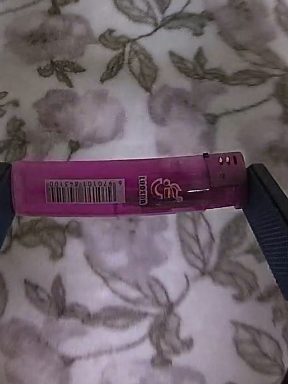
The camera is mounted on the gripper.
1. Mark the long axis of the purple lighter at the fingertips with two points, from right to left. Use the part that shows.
(x=246, y=178) and (x=11, y=190)
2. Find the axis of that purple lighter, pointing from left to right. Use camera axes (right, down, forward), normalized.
(1.00, -0.06, 0.06)
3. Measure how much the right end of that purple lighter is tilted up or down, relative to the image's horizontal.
3 degrees up
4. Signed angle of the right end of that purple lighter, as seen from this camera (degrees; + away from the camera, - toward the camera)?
1
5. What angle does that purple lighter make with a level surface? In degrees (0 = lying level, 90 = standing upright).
1 degree
